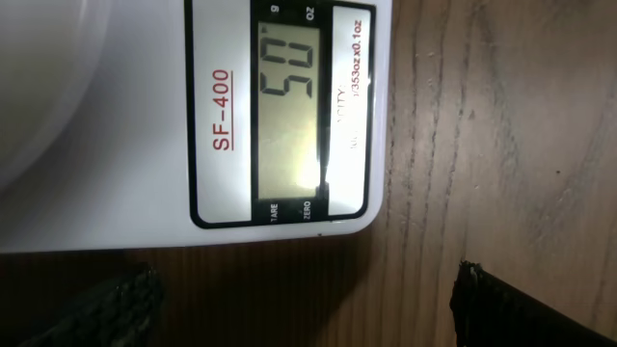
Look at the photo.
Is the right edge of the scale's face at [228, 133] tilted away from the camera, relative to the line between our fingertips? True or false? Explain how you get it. Normal (right, down, forward): [0.27, 0.13, -0.95]
Line between the fingertips: [1.00, 0.01, 0.00]
Result: True
